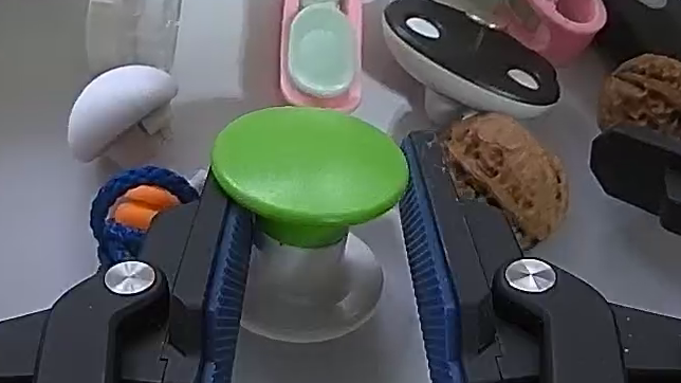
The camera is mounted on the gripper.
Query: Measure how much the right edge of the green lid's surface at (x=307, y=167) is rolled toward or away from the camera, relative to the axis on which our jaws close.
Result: 9° away from the camera
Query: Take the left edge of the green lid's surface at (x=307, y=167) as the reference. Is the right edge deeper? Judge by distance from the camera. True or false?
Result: True
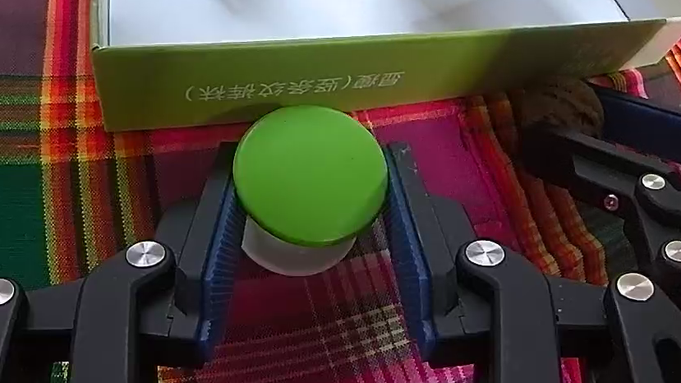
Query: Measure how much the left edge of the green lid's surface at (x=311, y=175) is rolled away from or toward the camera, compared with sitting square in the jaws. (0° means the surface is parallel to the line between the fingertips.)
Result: 8° toward the camera
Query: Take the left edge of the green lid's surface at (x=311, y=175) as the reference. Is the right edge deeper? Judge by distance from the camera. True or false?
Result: True
